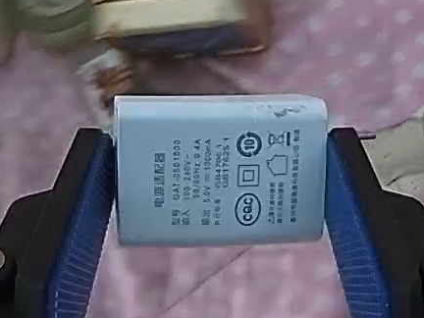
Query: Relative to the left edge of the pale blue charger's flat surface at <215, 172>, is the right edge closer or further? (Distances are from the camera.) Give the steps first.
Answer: Normal (right, down, forward): [0.15, 0.14, -0.98]
Result: Further
